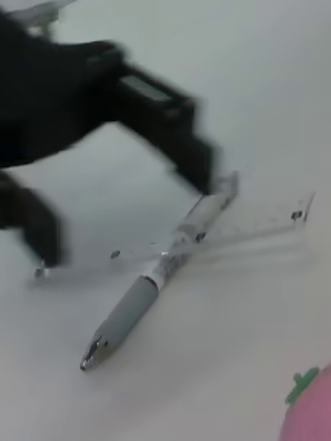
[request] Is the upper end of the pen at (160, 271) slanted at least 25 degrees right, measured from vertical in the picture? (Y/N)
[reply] Y
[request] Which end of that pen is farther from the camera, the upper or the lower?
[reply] The upper end.
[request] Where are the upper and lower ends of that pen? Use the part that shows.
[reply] (235, 175) and (83, 370)
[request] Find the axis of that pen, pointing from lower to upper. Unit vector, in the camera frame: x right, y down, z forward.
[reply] (0.48, -0.58, 0.65)
